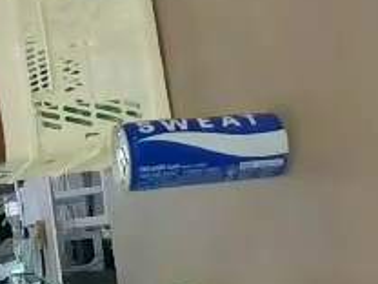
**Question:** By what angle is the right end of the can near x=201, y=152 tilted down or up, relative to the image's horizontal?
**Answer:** 5° up.

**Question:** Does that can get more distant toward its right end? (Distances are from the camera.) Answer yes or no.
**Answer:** Yes.

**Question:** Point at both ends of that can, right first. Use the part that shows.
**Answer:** x=288, y=146 and x=113, y=160

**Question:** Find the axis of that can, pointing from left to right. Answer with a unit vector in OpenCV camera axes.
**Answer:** [0.95, -0.08, 0.31]

